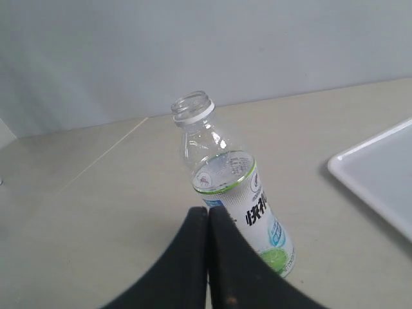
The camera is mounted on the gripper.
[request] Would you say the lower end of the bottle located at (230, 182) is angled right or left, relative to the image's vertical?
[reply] Right.
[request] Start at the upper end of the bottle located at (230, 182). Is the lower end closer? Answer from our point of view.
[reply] No.
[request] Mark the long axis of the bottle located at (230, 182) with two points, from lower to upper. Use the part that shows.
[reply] (287, 274) and (179, 98)
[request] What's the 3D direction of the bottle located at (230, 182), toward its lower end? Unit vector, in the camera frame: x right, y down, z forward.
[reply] x=0.49, y=0.78, z=0.40
